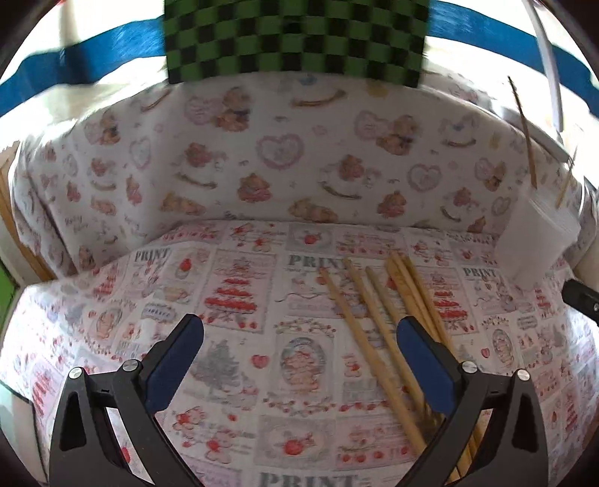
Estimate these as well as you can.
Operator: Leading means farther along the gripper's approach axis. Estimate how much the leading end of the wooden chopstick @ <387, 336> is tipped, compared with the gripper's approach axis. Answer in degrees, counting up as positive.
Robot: 29
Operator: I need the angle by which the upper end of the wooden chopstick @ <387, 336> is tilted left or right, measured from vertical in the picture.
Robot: 27° left
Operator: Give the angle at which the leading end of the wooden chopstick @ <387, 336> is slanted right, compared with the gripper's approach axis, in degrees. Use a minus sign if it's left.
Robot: -18
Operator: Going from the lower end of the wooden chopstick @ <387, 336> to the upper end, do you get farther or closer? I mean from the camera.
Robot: farther
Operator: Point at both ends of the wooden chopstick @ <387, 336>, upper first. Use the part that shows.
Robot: <344, 258> and <425, 415>
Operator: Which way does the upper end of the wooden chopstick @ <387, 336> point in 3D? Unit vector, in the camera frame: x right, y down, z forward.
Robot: x=-0.28, y=-0.65, z=0.71
